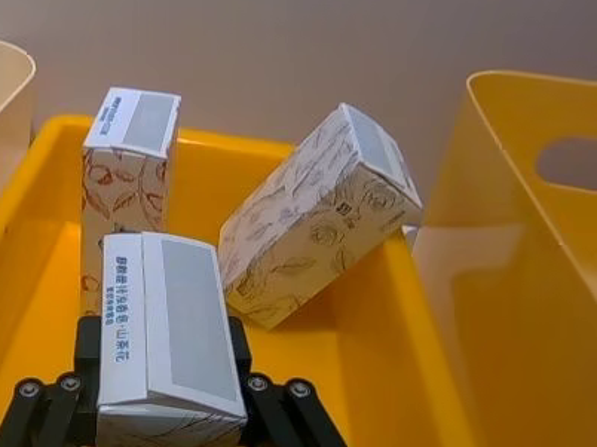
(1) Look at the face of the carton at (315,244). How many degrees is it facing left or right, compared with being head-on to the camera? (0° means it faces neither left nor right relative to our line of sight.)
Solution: 2 deg right.
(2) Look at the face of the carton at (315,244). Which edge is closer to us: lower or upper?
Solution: Upper.
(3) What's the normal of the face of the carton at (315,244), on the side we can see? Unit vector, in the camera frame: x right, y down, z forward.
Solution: [0.00, 0.55, -0.84]
